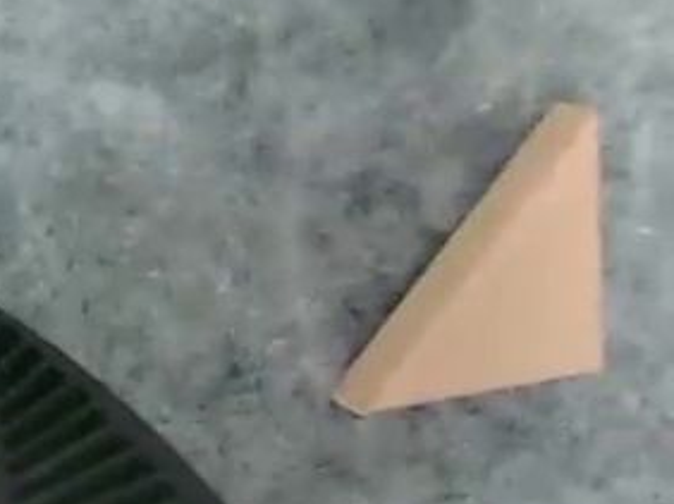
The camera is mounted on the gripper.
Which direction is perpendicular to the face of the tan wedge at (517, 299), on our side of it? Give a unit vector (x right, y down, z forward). x=0.46, y=0.20, z=-0.87
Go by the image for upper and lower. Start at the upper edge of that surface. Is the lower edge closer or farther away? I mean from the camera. Farther away.
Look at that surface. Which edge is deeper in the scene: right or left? Right.
